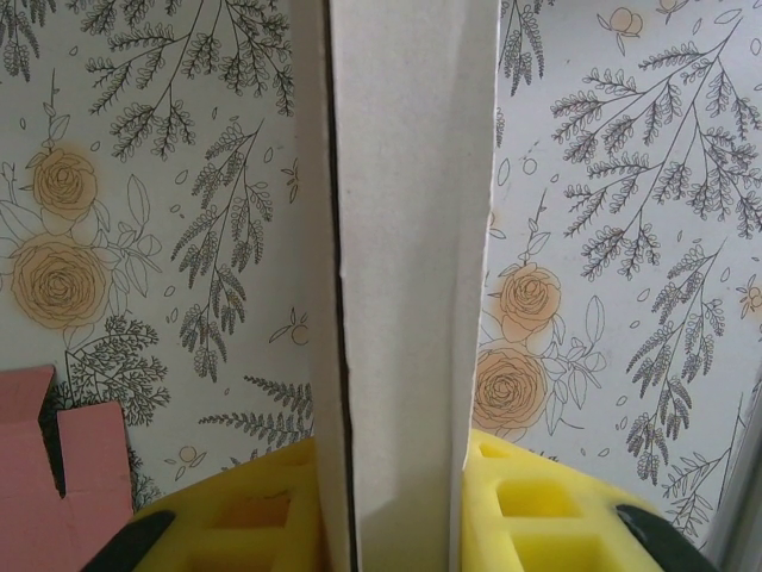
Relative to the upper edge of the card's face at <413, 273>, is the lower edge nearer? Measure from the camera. no
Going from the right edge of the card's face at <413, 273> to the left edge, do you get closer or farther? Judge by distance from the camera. closer
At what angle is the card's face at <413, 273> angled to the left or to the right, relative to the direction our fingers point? right by 16 degrees
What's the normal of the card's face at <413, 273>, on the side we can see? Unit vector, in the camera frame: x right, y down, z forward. x=0.24, y=0.19, z=-0.95
